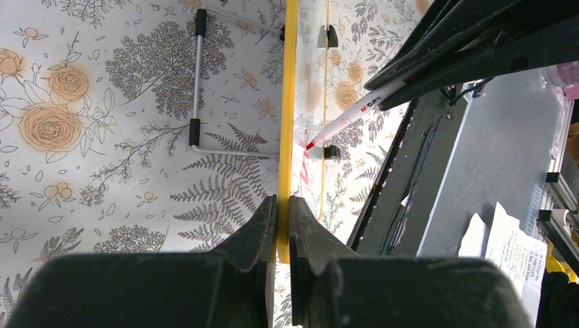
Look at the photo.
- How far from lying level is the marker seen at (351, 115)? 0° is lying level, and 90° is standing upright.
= 43 degrees
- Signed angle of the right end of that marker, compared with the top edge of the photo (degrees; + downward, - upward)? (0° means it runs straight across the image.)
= -36
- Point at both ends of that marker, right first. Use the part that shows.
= (401, 78) and (306, 148)
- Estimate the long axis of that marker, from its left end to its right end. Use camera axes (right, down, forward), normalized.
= [0.77, -0.56, -0.30]
